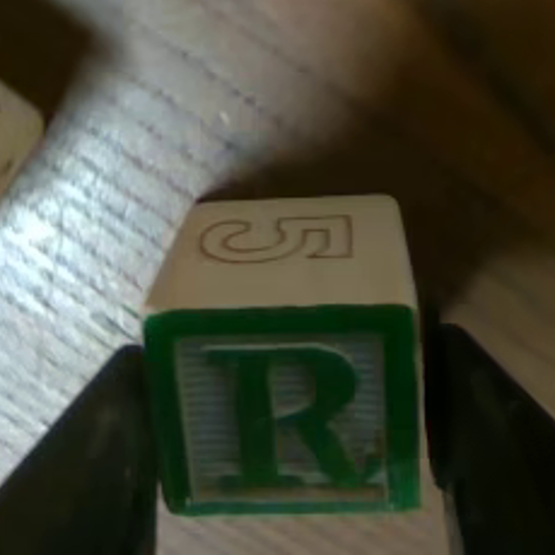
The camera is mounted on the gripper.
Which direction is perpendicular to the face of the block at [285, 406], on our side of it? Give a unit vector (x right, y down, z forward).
[-0.01, 0.42, -0.91]
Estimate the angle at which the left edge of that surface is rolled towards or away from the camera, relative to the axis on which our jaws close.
1° away from the camera.
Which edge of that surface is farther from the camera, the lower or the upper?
The lower edge.
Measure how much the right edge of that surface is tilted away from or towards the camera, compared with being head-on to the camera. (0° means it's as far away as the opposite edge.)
0°.
